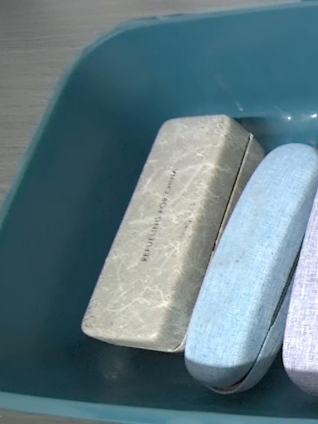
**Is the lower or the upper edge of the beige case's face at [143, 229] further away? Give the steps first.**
Normal (right, down, forward): (-0.70, -0.45, -0.55)
Result: the upper edge

